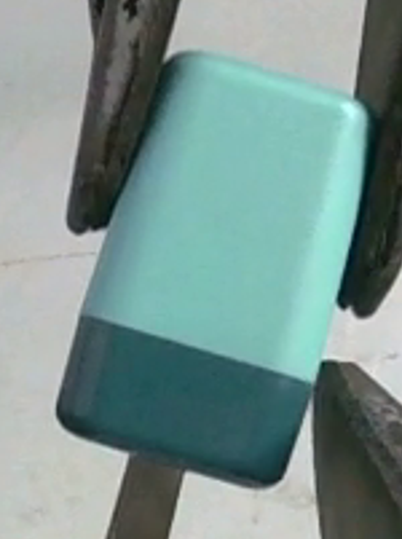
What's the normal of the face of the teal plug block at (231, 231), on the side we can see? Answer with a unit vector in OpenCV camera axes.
x=0.10, y=-0.14, z=-0.99
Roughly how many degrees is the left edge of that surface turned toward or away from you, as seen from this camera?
toward by 7°
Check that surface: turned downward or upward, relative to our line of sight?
up
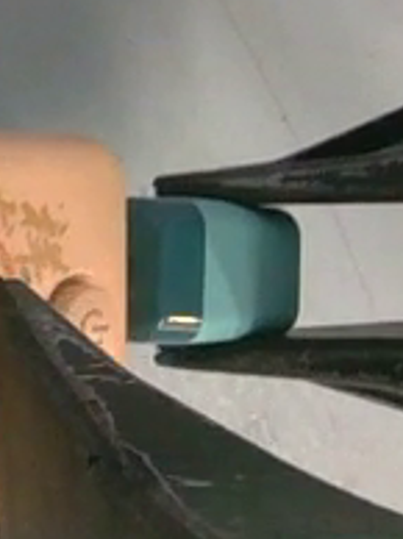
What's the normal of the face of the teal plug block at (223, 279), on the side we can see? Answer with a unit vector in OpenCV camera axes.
x=0.77, y=0.03, z=-0.63
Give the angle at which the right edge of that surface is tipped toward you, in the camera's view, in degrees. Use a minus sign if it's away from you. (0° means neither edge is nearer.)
-52
